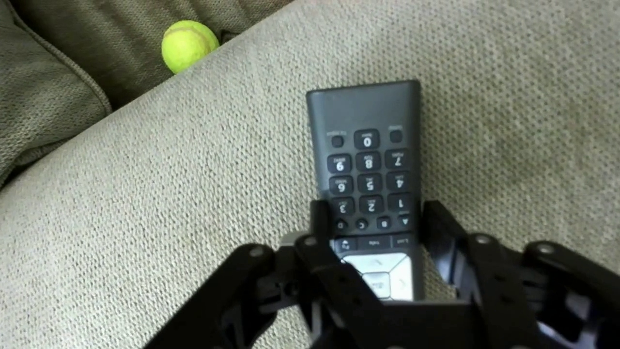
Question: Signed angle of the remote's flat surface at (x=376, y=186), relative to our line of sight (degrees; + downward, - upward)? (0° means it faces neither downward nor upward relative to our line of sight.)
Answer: 14

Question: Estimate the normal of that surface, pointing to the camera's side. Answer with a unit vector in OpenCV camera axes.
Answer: x=-0.08, y=0.21, z=-0.97

